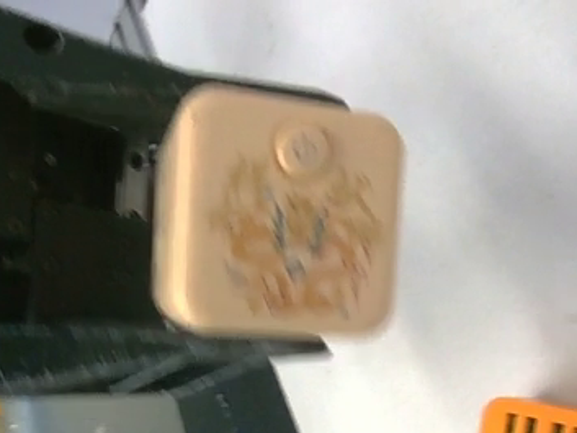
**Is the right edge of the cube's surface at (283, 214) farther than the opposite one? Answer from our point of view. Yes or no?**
Yes

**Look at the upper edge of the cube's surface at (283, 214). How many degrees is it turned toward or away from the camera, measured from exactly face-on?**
Away from the camera by 9°

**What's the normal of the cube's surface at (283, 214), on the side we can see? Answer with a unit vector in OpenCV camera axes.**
(0.20, -0.15, -0.97)

